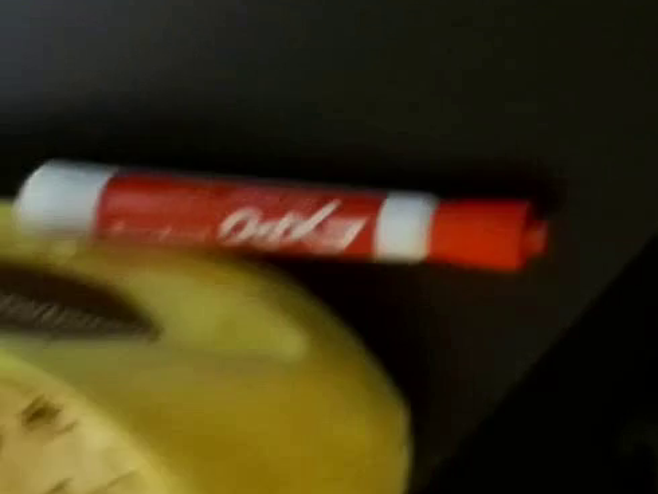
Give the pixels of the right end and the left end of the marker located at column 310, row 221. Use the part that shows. column 547, row 242 and column 16, row 195
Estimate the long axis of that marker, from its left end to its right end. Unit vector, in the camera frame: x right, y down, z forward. x=0.96, y=0.14, z=-0.24
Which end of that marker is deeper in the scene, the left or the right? left
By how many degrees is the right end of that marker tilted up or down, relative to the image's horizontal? down by 5 degrees
